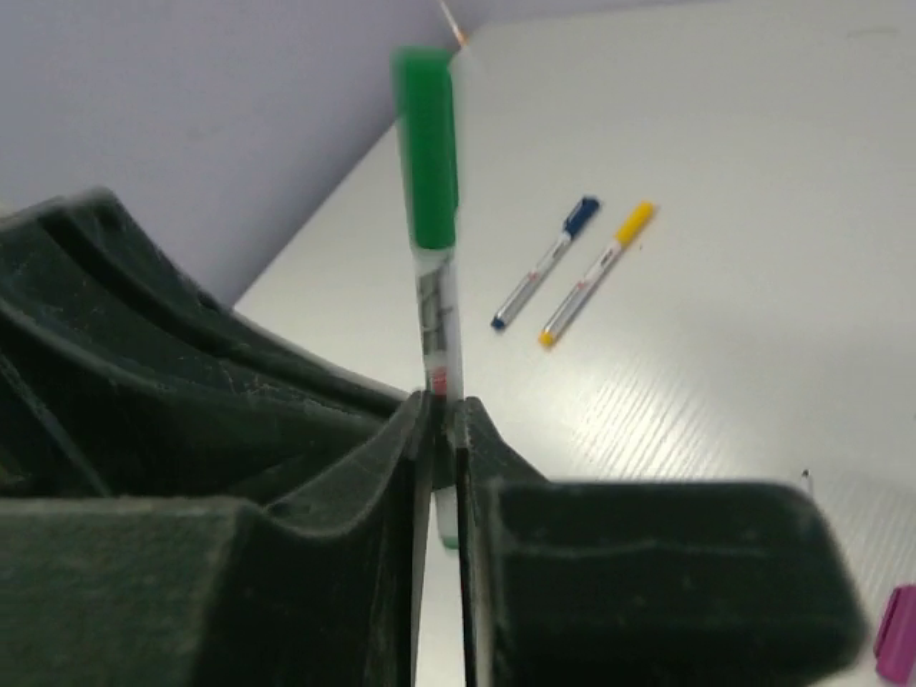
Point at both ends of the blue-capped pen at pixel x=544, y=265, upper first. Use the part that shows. x=595, y=198 and x=495, y=329
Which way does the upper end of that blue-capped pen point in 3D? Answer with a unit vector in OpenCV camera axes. x=0.61, y=-0.78, z=0.16
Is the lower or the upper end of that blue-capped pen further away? Upper.
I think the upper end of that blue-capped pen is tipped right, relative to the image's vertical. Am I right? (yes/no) Yes.
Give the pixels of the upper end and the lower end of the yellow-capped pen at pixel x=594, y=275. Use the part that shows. x=650, y=202 and x=541, y=344
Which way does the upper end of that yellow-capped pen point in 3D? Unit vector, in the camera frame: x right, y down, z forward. x=0.62, y=-0.77, z=0.15
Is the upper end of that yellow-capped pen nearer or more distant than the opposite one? More distant.
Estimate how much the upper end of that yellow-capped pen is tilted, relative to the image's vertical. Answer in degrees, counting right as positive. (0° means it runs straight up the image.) 38
